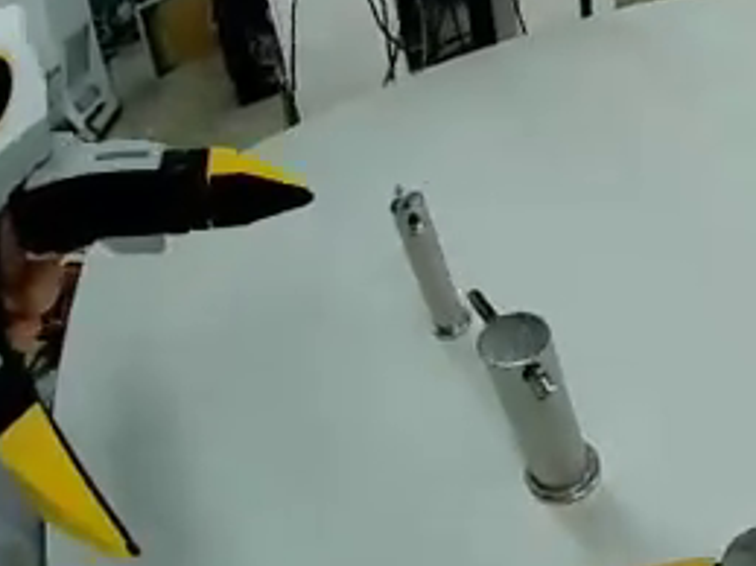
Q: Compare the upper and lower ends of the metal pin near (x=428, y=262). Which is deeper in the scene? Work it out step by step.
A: Ends: lower (x=456, y=335); upper (x=402, y=187)
Axis, upper to lower (right, down, forward): (0.36, 0.75, 0.56)
Result: the lower end
